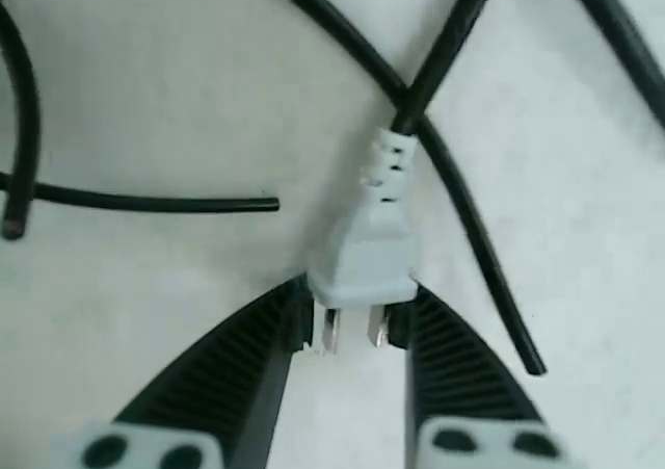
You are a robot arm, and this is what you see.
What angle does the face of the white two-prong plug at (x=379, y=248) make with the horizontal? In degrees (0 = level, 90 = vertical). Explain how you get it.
Normal (right, down, forward): x=0.19, y=0.38, z=-0.91
Up: x=-0.02, y=0.43, z=-0.90
Result: 12 deg
